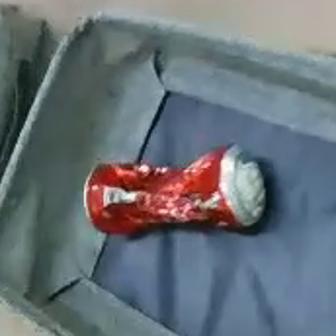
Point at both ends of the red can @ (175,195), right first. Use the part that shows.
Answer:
(264,188) and (85,203)
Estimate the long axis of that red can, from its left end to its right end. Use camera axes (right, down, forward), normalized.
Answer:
(0.83, -0.09, -0.55)
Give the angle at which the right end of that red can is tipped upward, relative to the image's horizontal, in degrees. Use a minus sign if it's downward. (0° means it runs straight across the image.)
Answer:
5
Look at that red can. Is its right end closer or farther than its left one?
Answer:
Closer
